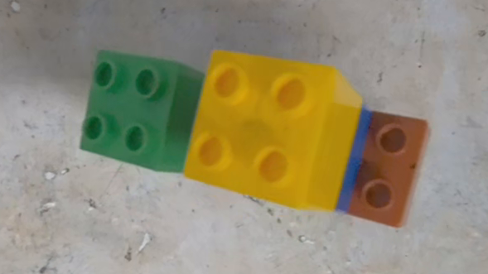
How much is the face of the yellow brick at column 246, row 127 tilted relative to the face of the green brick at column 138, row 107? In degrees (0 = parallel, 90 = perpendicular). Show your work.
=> Normal (right, down, forward): (-0.21, -0.01, -0.98)
Other normal: (-0.23, 0.00, -0.97)
Result: 2°.
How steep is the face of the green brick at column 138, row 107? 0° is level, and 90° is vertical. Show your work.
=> Normal (right, down, forward): (-0.23, 0.00, -0.97)
Up: (0.34, 0.05, -0.94)
Result: 33°.
